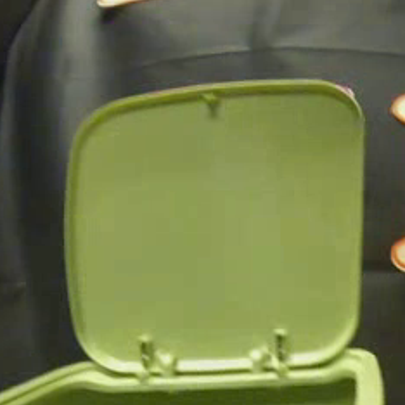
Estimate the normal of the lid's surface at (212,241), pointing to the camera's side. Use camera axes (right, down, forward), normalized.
x=-0.29, y=-0.07, z=-0.96
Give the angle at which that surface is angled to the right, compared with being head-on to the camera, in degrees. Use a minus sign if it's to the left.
-15
